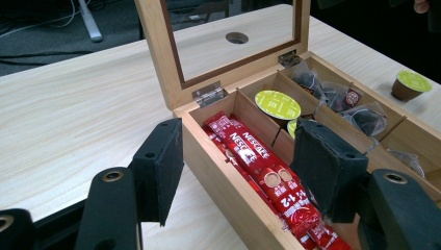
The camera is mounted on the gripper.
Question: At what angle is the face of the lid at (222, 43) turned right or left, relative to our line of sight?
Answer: right by 34 degrees

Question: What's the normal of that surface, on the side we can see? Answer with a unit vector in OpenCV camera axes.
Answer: [0.56, 0.16, -0.82]

